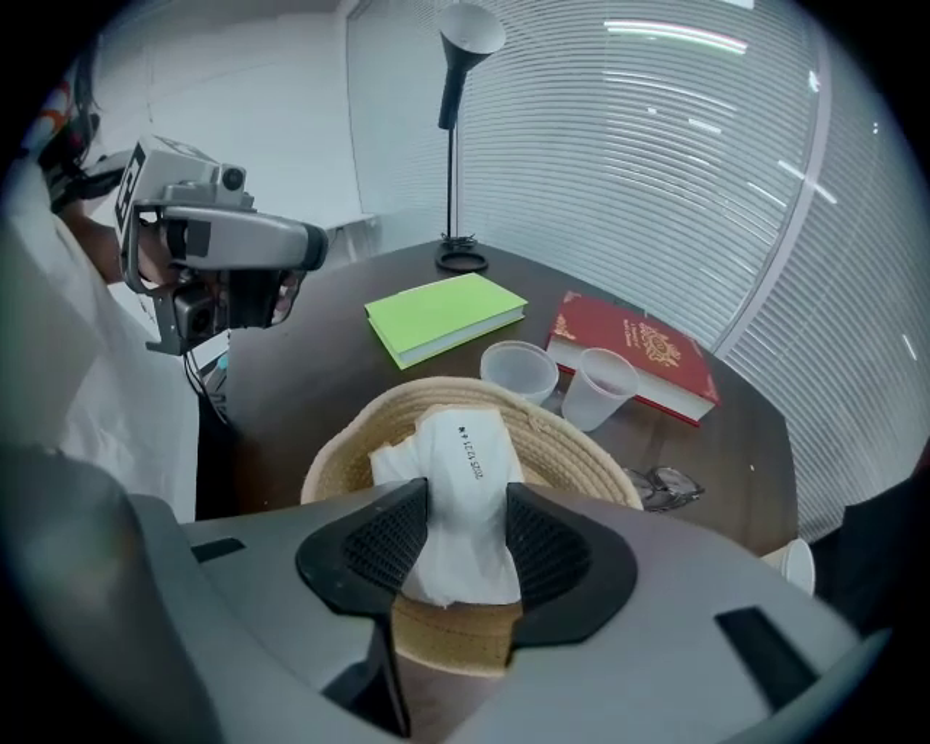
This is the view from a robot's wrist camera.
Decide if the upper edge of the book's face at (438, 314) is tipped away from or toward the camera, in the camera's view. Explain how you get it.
Normal (right, down, forward): (0.02, -0.69, -0.73)
Result: Away from the camera
